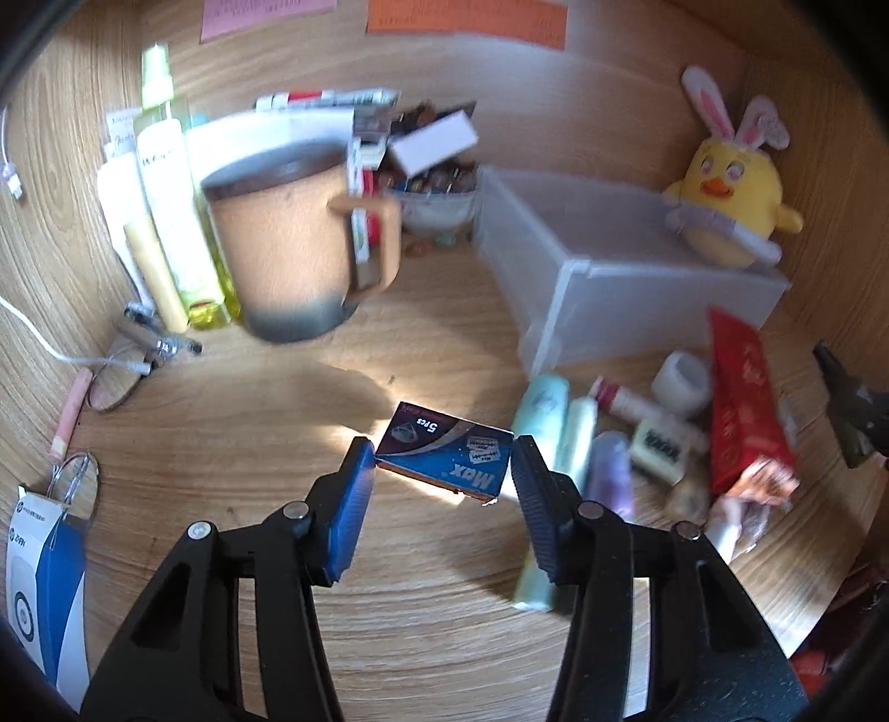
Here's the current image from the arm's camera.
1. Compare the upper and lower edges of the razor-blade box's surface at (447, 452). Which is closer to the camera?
the lower edge
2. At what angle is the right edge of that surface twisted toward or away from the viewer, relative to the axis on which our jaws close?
1° toward the viewer
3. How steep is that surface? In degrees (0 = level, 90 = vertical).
4°
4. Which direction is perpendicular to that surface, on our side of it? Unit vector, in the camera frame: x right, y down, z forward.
x=0.00, y=-0.73, z=-0.68
